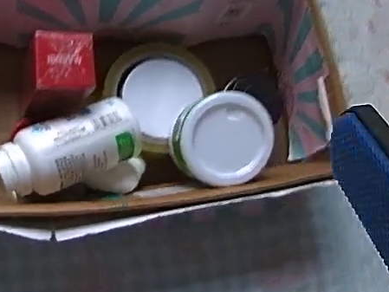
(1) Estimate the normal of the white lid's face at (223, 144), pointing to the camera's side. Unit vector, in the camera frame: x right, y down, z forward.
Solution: [0.21, 0.00, -0.98]
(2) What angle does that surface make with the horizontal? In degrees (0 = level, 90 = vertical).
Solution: 13°
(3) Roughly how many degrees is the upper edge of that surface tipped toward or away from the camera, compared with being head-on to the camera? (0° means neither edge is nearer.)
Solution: 0°
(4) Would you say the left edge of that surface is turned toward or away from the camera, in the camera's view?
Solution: toward
